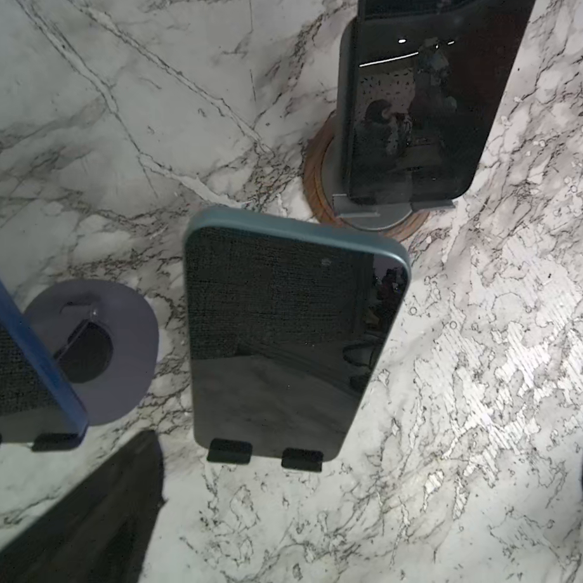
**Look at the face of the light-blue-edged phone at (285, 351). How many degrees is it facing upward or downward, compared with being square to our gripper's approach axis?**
Down by 14 degrees.

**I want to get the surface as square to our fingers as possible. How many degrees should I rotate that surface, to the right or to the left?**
Turn it left by 1 degree.

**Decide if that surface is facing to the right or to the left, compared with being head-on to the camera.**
Left.

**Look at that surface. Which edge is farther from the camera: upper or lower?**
Lower.

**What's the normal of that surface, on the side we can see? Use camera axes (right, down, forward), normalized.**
[-0.10, 0.77, -0.63]

